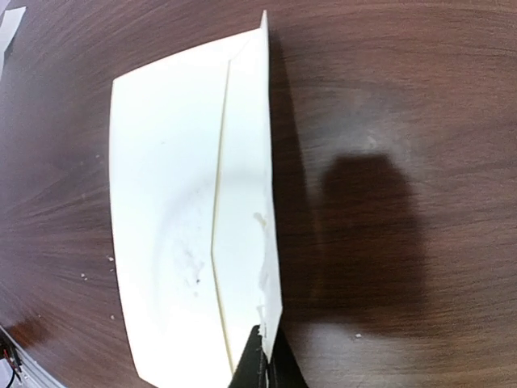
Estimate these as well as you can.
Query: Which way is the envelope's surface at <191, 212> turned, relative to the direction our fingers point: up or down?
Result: Up.
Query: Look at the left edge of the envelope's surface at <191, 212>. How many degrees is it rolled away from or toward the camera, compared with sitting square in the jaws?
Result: 20° away.
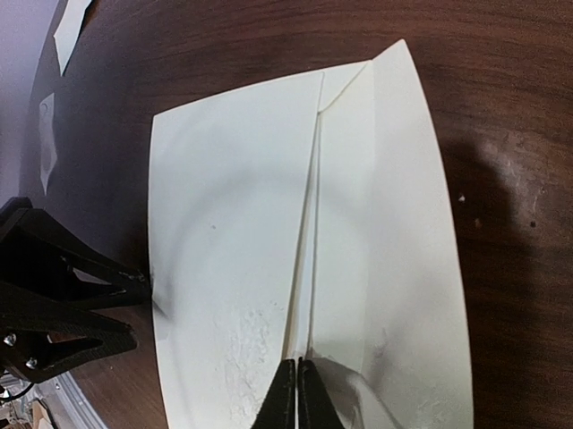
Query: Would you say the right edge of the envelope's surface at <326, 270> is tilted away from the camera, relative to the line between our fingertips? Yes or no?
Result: No.
